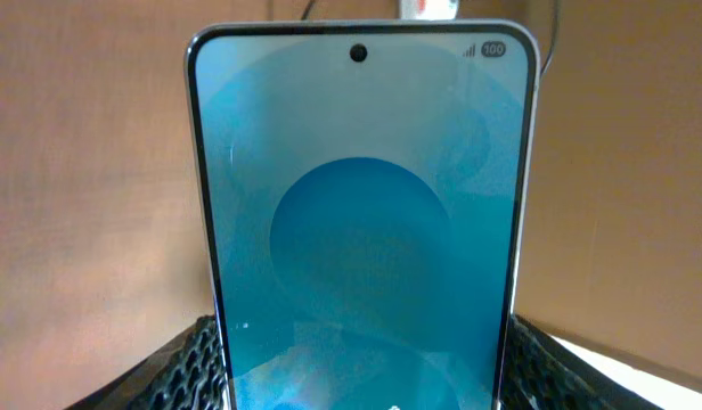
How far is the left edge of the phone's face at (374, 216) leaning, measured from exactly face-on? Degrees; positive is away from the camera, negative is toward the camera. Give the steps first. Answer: Normal (right, down, forward): x=-0.06, y=0.24, z=-0.97
Result: 0
